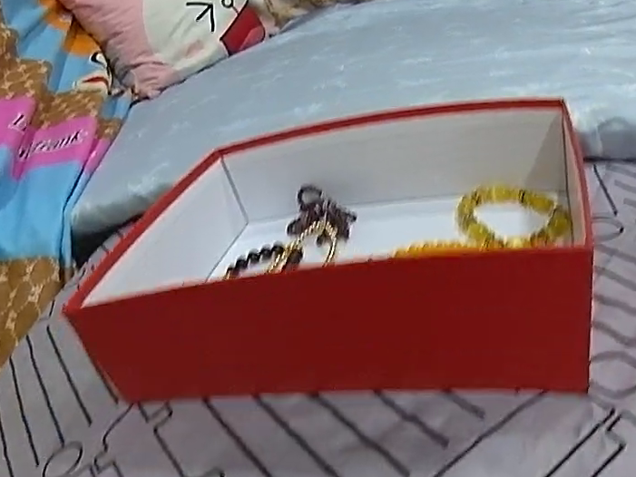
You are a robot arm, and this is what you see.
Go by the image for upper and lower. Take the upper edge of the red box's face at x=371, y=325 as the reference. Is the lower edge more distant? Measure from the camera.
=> Yes
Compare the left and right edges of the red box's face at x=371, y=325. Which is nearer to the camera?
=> Right
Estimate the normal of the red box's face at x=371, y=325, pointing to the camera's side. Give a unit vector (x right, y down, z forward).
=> [-0.27, 0.54, -0.80]
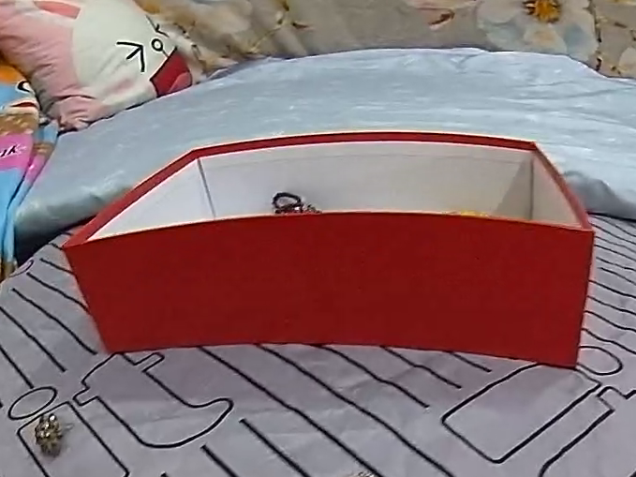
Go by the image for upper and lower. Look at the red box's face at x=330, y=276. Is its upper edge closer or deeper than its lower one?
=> Closer
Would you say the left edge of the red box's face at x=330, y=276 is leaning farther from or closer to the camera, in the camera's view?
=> Farther
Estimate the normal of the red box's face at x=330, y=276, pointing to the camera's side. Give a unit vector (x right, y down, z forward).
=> [-0.18, 0.40, -0.90]
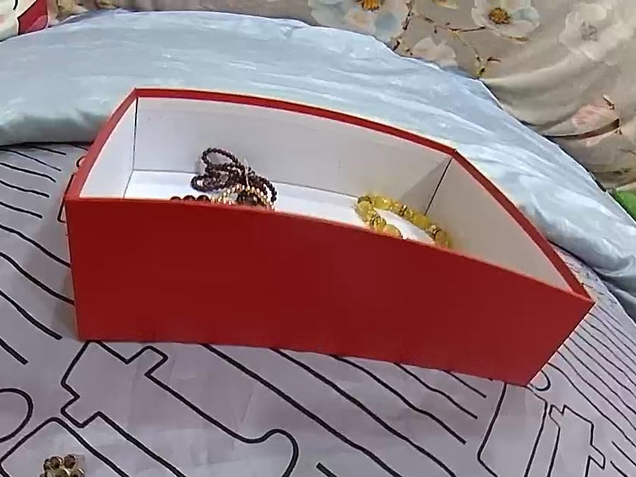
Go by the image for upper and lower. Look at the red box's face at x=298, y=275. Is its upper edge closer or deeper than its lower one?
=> Closer
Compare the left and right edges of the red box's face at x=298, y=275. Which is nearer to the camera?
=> Left
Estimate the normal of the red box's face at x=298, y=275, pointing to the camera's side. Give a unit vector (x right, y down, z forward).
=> [0.16, 0.55, -0.82]
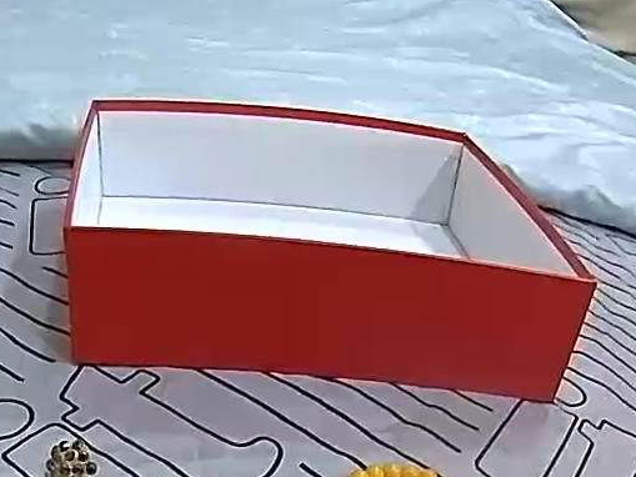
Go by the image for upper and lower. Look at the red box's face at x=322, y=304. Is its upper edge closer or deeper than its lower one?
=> Closer
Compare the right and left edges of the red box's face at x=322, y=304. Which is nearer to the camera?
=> Left
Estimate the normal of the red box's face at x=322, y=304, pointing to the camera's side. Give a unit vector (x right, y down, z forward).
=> [0.15, 0.46, -0.87]
